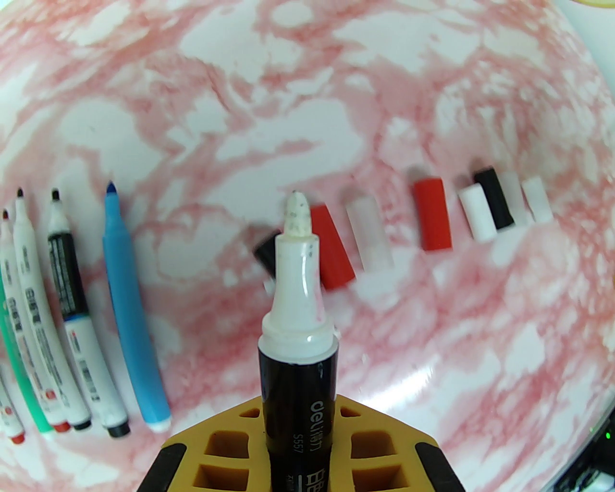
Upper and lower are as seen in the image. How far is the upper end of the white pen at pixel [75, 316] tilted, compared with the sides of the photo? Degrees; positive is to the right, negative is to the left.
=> -15
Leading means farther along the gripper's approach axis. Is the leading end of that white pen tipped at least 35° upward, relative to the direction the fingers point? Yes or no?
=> Yes
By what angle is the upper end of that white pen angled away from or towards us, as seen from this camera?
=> 2° away from us
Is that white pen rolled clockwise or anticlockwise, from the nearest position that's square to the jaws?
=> Anticlockwise
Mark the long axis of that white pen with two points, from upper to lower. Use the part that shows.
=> [56, 188] and [120, 436]
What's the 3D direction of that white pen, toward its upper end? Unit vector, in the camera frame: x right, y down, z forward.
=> x=-0.27, y=-0.96, z=0.05
